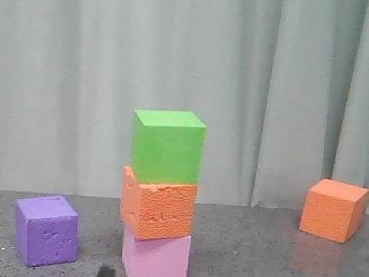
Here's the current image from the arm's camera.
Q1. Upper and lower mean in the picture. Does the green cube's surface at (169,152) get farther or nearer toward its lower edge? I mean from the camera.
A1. farther

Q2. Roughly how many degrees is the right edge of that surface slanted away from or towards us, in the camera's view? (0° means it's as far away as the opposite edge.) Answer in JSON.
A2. {"direction": "away", "degrees": 11}

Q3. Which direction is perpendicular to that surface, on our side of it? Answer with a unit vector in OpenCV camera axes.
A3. [0.20, 0.32, -0.92]

